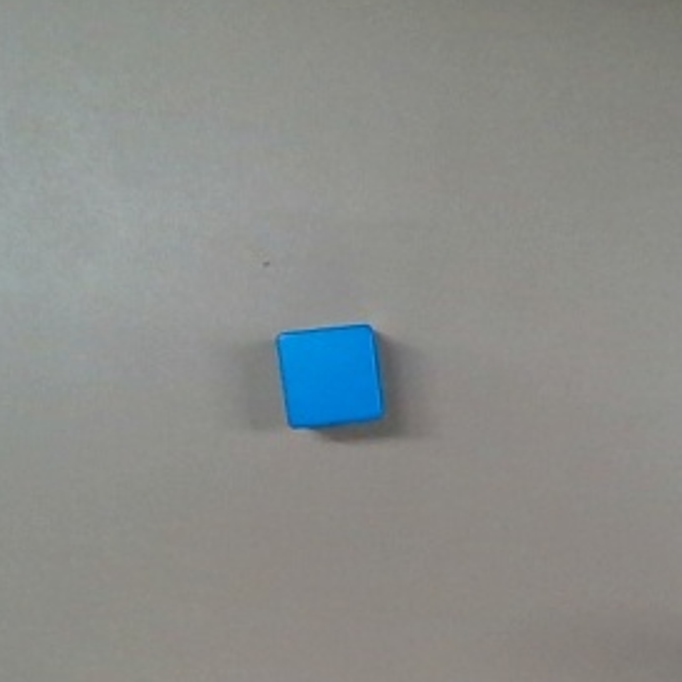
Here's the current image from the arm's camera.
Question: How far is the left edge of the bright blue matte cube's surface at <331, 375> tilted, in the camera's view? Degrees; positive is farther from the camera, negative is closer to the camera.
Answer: 2

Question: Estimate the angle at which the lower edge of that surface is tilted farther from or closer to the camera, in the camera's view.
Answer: 1 deg closer

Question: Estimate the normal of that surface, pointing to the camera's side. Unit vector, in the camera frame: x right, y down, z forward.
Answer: (-0.03, -0.05, -1.00)

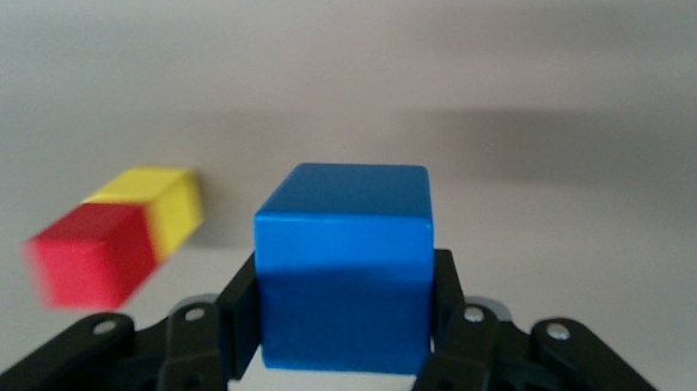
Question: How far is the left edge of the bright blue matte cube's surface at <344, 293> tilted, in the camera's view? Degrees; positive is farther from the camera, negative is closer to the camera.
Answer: 7

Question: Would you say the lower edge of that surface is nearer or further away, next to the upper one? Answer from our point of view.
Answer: further away

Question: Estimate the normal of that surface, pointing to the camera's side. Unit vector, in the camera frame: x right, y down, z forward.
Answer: (-0.11, 0.33, -0.94)

